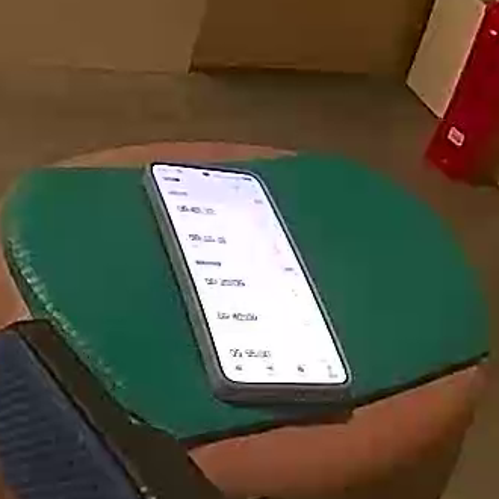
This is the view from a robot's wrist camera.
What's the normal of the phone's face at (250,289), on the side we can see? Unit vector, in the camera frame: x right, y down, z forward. (0.38, -0.75, -0.54)
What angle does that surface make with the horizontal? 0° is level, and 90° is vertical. 1°
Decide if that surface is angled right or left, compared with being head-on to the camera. Right
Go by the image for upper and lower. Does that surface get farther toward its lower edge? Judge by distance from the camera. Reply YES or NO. NO
